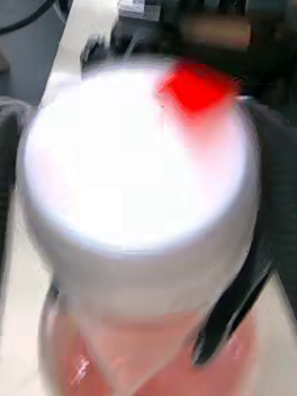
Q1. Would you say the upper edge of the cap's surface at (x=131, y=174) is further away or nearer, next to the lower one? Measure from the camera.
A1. Further away.

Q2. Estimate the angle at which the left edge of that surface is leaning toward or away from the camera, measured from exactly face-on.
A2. 3° away.

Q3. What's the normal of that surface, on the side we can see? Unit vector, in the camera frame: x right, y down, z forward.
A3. (-0.02, -0.45, -0.89)

